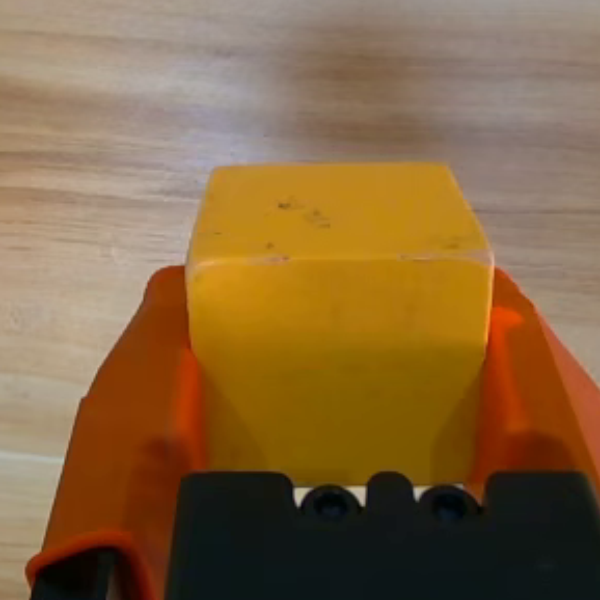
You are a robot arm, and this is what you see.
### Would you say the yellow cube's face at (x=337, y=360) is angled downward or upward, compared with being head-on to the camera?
Down

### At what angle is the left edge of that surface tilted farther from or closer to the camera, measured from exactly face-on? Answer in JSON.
{"direction": "closer", "degrees": 3}

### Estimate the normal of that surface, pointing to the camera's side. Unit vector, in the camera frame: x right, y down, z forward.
x=0.00, y=0.46, z=-0.89

